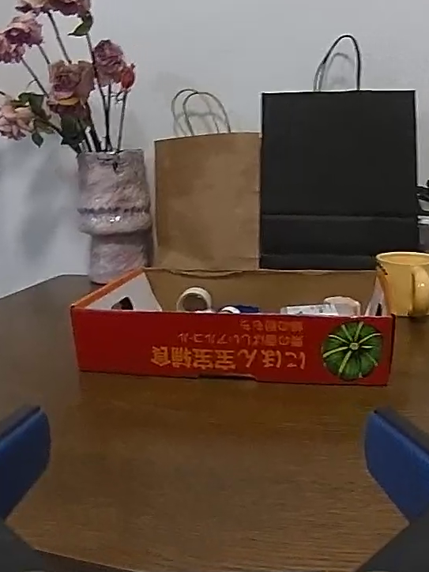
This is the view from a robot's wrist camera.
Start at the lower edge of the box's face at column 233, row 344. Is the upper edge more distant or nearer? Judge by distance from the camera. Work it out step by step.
Normal (right, down, forward): x=-0.21, y=0.24, z=-0.95
Result: nearer
